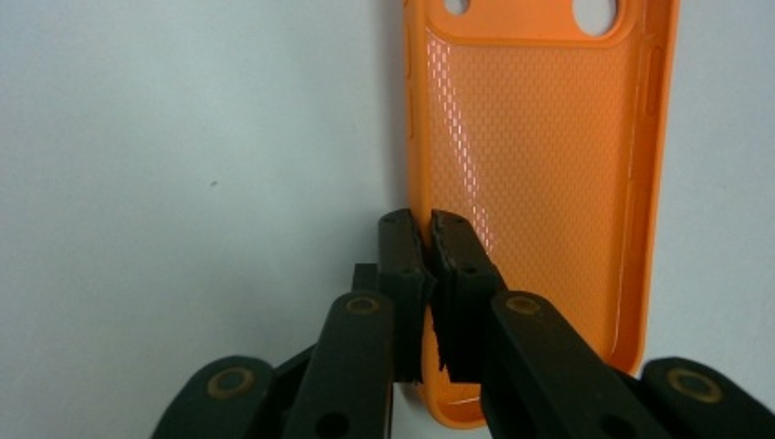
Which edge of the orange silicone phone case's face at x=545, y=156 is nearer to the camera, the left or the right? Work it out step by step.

Normal (right, down, forward): (0.27, 0.18, -0.95)
Result: left

